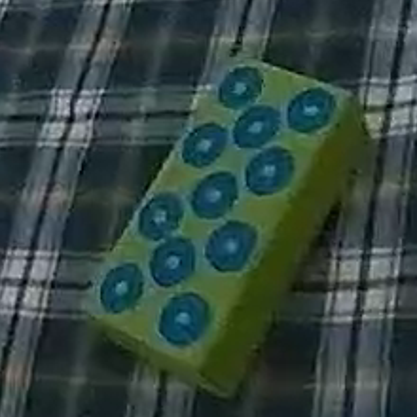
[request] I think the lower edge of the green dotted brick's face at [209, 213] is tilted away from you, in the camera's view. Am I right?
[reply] no
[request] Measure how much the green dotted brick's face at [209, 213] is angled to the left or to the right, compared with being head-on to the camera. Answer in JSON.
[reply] {"direction": "left", "degrees": 26}
